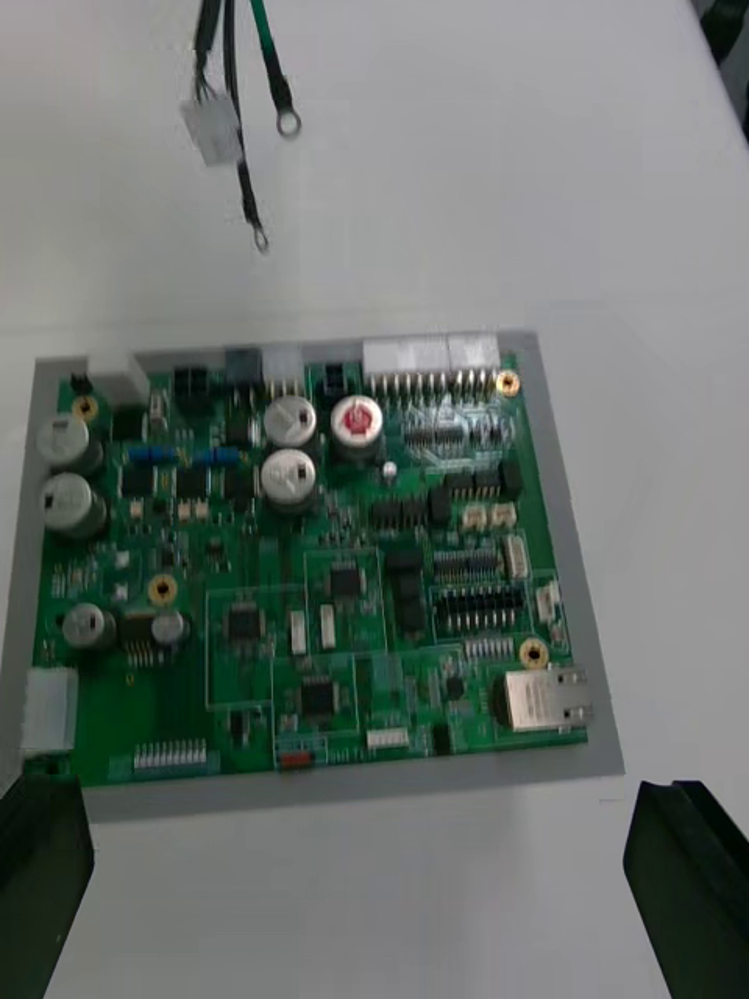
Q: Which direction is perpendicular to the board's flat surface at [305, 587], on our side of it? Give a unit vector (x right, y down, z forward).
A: x=0.02, y=-0.32, z=-0.95
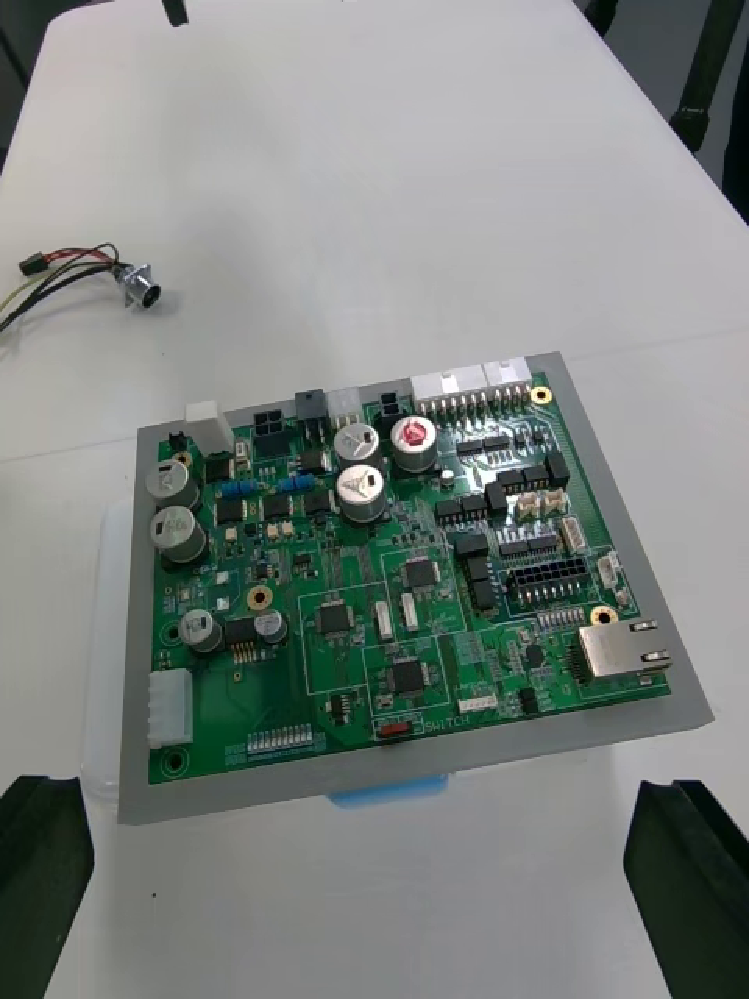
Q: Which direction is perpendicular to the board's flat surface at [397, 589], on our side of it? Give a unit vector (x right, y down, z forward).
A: x=-0.10, y=-0.49, z=-0.87
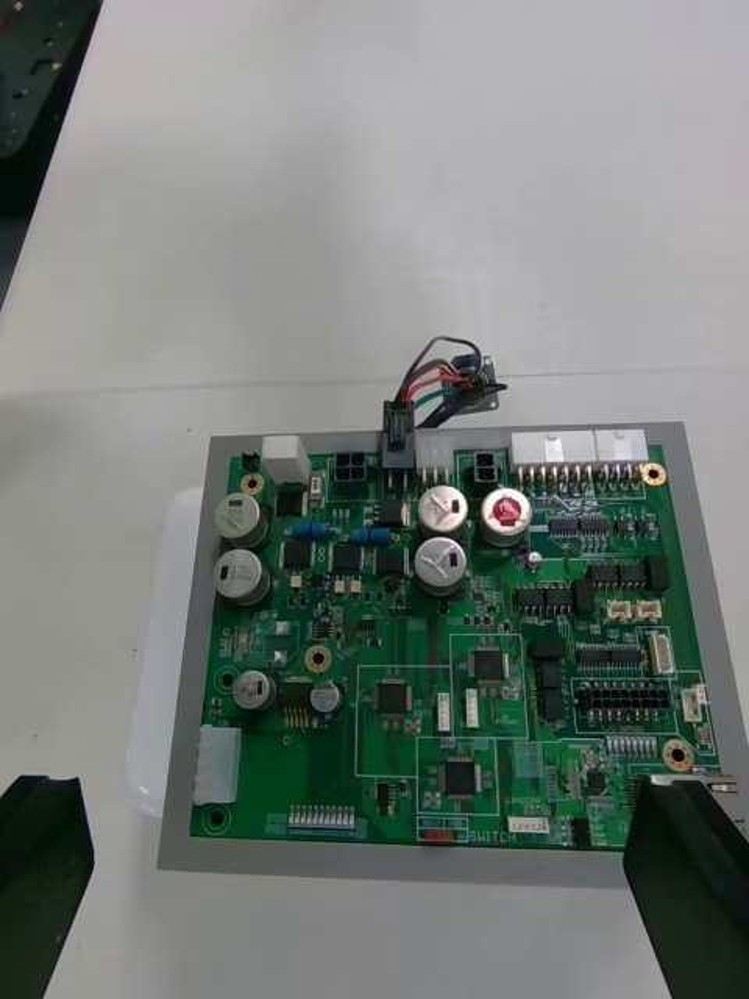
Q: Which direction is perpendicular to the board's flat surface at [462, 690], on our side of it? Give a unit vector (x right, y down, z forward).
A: x=-0.10, y=-0.37, z=-0.92
